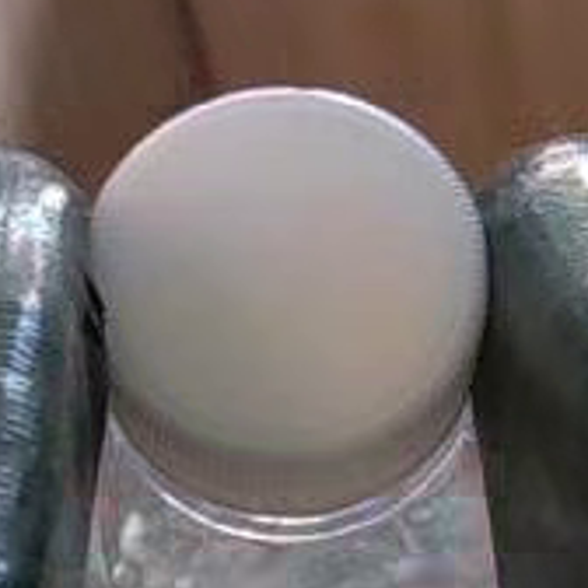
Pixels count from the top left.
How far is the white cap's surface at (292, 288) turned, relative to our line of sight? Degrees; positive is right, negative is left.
-4
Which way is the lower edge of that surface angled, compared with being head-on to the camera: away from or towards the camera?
Towards the camera
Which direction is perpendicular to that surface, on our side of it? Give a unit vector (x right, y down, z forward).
x=-0.06, y=-0.23, z=-0.97
